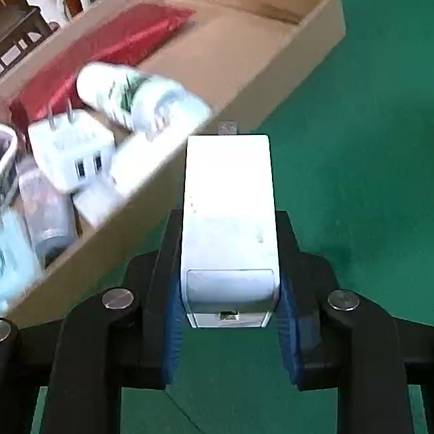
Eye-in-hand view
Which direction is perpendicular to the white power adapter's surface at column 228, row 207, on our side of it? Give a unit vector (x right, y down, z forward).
x=-0.06, y=-0.49, z=-0.87

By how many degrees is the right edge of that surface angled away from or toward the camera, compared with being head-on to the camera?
toward by 2 deg

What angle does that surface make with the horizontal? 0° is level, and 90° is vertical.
17 deg

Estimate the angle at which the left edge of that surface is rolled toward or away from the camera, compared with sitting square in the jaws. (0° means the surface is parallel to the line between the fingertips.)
away by 3 deg

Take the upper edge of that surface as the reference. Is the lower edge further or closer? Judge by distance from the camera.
closer

